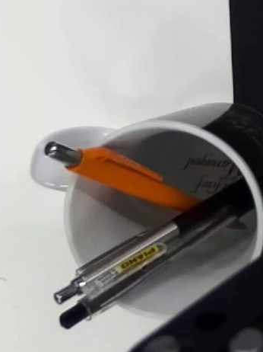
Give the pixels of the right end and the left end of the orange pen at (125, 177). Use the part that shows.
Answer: (195, 207) and (48, 144)
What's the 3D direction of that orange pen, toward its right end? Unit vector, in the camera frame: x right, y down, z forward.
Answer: x=0.67, y=0.32, z=0.67
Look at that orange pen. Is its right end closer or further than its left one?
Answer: Further
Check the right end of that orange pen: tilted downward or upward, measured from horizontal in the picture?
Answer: Downward
